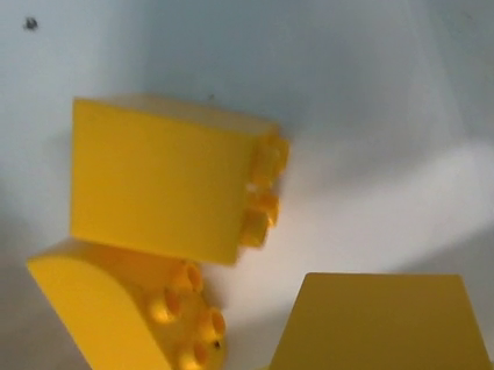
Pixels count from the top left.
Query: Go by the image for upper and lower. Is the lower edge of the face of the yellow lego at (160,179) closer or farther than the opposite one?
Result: Farther.
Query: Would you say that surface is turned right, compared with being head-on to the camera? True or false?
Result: False.
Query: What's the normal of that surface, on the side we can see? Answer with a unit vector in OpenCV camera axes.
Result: x=-0.23, y=0.22, z=-0.95
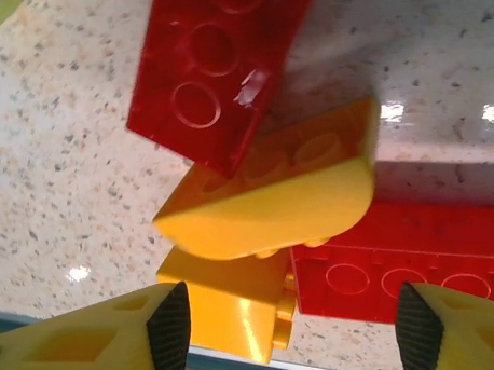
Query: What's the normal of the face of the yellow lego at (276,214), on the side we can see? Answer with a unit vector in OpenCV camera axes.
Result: x=-0.30, y=0.58, z=-0.75
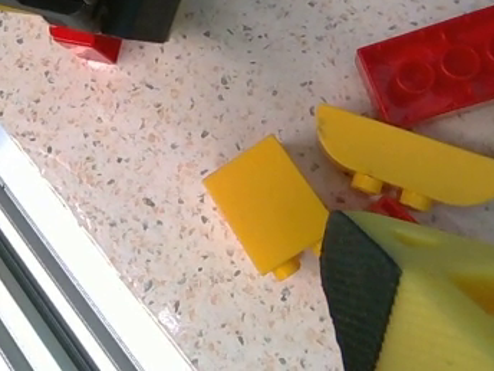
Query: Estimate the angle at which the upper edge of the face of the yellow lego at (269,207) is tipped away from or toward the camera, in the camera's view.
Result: 1° away from the camera.
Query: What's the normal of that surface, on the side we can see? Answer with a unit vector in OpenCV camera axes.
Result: x=-0.12, y=-0.06, z=-0.99
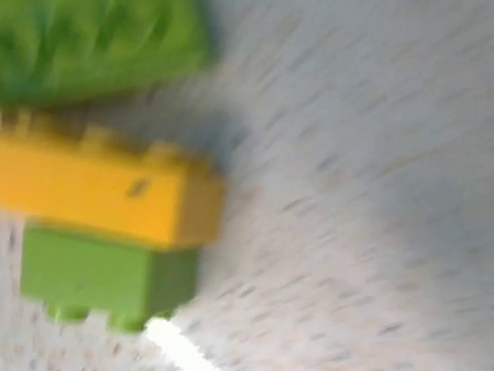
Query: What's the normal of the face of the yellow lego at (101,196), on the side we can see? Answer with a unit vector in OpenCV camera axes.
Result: x=-0.30, y=-0.06, z=-0.95
